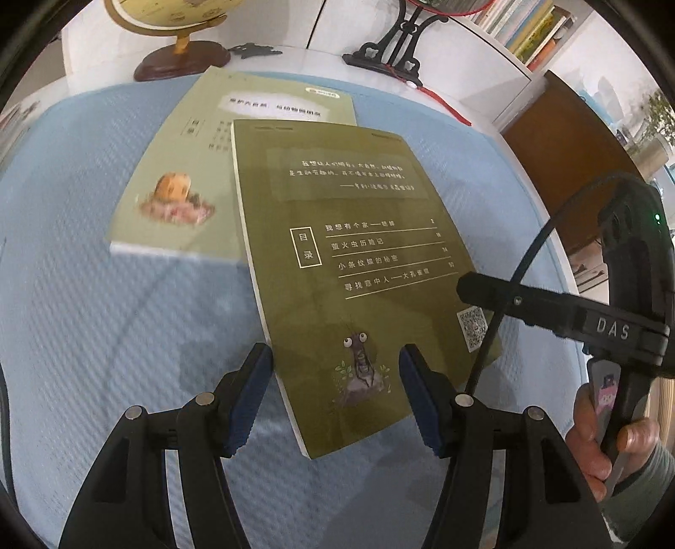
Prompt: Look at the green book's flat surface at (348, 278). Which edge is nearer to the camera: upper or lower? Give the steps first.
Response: Normal (right, down, forward): x=0.34, y=-0.39, z=-0.85
Result: lower

